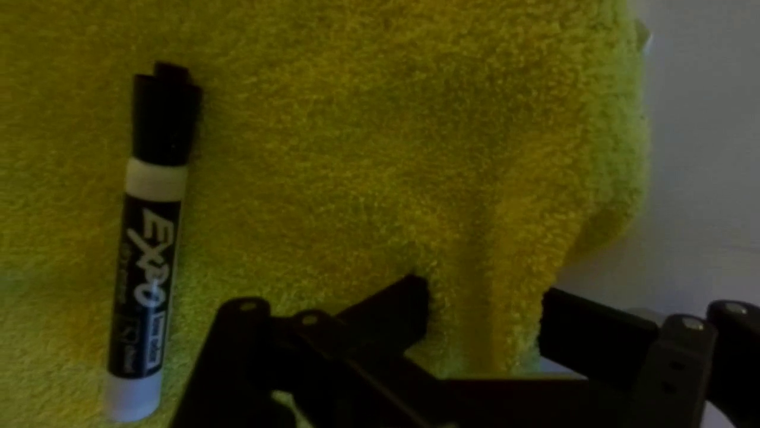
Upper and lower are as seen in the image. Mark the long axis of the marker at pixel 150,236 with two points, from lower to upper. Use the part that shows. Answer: 129,421 and 169,64
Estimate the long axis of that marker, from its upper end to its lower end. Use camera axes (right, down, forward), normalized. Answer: [-0.25, 0.93, 0.27]
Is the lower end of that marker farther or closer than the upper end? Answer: Farther
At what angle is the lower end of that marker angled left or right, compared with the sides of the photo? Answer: 6 degrees left
